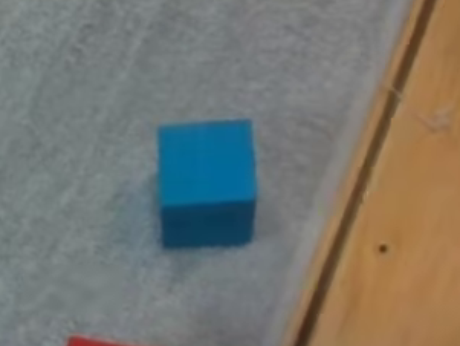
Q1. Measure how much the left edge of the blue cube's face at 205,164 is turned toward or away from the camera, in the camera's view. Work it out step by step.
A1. Normal (right, down, forward): x=-0.05, y=-0.45, z=-0.89
Result: Away from the camera by 5 degrees

